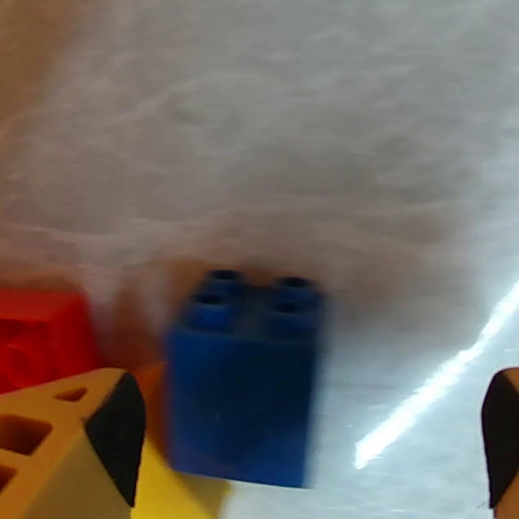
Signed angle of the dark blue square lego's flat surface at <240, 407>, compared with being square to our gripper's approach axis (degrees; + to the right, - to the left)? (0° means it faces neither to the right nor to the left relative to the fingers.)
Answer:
-7
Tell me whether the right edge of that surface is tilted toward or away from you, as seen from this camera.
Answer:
Toward
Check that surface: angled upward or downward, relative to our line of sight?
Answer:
Down
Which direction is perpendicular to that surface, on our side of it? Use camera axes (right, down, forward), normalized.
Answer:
[-0.13, 0.27, -0.95]
